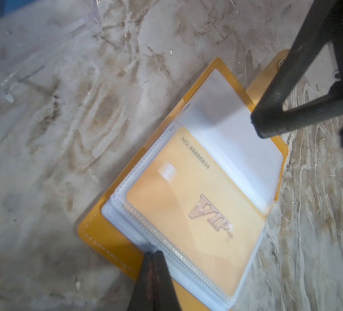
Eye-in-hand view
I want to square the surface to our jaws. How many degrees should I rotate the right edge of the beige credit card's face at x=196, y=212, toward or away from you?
turn it toward me by 22 degrees
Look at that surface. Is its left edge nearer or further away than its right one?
nearer
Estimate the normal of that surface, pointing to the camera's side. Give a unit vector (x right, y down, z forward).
[0.48, -0.22, -0.85]
